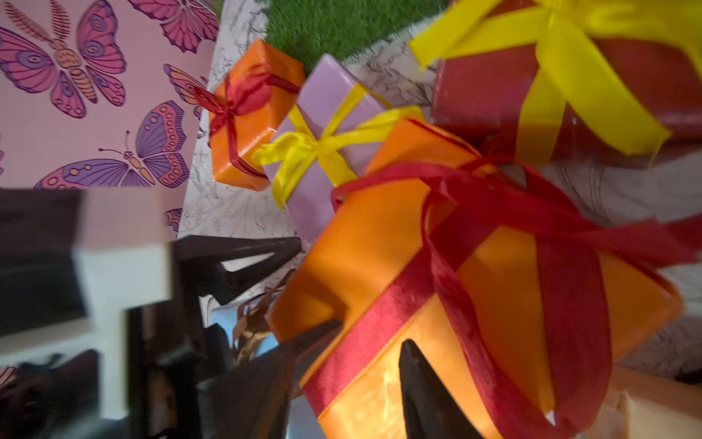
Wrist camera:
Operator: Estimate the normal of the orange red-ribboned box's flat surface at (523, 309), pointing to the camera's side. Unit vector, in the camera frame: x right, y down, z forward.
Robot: x=-0.51, y=-0.11, z=-0.85
